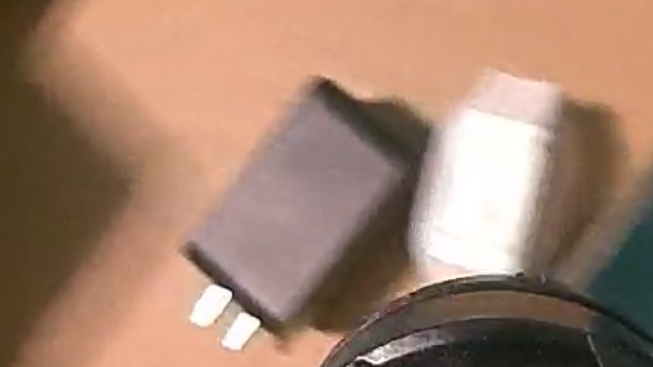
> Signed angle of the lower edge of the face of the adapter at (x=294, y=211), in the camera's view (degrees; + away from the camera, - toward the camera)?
-4
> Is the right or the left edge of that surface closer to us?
Right.
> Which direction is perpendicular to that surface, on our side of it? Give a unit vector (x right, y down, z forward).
x=-0.28, y=-0.10, z=-0.96
